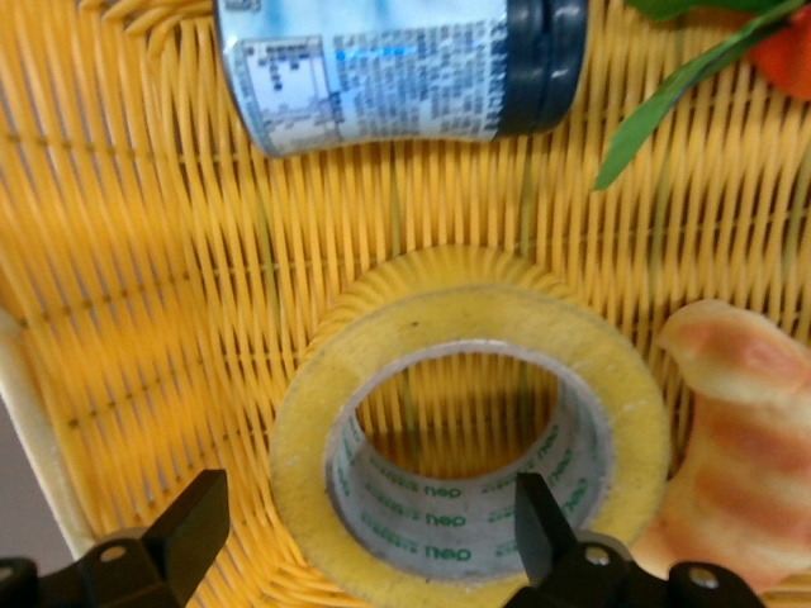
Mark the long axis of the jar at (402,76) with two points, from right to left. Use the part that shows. (580,77) and (223,77)
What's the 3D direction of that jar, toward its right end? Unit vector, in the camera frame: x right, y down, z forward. x=1.00, y=-0.01, z=0.01
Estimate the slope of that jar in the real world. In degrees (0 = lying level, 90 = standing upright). 3 degrees.
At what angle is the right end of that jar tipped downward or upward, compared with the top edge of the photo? 0 degrees.
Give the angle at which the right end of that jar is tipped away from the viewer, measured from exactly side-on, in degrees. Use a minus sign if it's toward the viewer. 0
